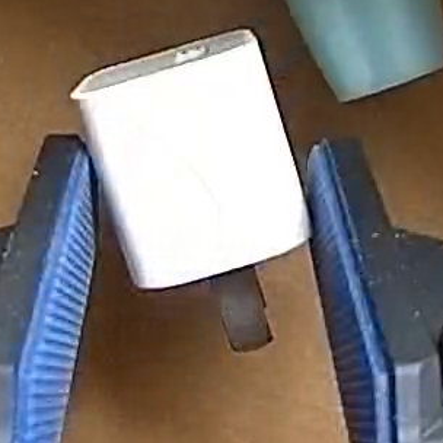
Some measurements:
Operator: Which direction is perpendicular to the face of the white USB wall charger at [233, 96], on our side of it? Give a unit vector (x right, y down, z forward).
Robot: x=0.08, y=0.06, z=-0.99
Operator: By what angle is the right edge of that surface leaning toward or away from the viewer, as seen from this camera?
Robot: 5 deg away
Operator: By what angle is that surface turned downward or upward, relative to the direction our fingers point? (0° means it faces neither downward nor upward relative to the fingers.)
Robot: 30 deg up
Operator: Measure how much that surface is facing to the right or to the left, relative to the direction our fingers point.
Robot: 4 deg right
